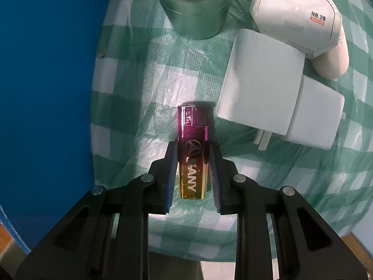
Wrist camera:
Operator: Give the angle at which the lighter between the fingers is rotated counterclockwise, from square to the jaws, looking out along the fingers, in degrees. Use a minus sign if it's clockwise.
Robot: 0
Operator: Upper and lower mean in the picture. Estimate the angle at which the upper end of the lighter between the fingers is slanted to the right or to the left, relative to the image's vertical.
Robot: 0 degrees
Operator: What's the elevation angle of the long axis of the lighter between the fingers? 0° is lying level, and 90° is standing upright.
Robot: 3 degrees
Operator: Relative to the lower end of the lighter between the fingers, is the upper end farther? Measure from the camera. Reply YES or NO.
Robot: NO
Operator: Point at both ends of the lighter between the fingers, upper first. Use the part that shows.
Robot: (193, 104) and (192, 199)
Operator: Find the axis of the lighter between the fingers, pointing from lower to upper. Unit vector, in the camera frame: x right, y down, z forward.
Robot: (0.00, -0.97, -0.25)
